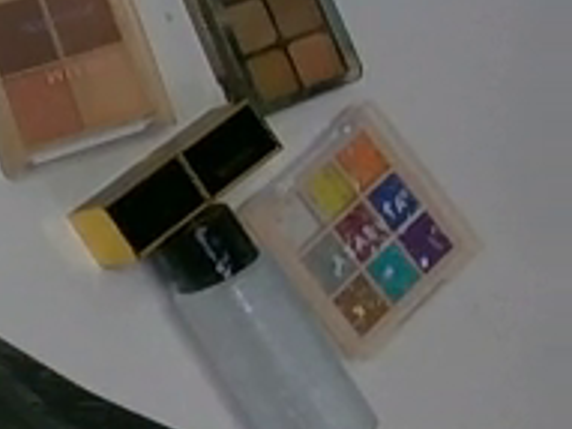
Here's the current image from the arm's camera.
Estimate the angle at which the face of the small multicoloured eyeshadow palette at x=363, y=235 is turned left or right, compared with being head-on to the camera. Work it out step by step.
Normal (right, down, forward): [0.64, -0.14, -0.76]
Result: 43 degrees right
